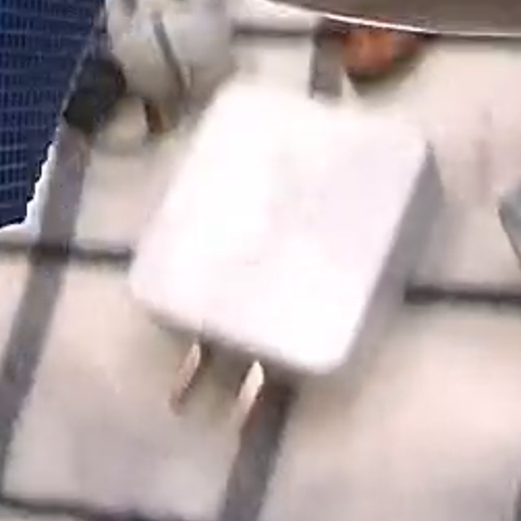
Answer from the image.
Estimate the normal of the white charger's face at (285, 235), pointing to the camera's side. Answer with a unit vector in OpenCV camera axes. x=-0.23, y=-0.34, z=-0.91
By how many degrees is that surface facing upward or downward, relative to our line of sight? 21° upward
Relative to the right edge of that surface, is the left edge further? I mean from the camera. Yes
